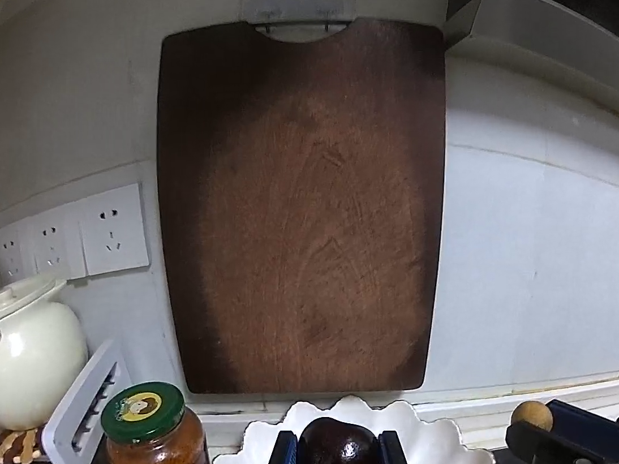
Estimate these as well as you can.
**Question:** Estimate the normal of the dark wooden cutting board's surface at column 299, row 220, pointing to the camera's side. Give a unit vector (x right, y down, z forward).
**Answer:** [-0.01, 0.14, -0.99]

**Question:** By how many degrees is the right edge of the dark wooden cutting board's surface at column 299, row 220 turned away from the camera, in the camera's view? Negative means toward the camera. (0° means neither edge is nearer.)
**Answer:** -2

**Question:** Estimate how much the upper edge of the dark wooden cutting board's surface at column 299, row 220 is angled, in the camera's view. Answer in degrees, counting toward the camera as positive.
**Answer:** 6

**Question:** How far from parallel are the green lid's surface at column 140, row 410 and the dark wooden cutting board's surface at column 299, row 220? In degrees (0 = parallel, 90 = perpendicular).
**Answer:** 88 deg.

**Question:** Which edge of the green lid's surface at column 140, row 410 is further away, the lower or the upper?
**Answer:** The upper edge.

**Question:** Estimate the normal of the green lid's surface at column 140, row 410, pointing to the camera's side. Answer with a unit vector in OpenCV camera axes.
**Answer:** [-0.02, -0.99, -0.17]

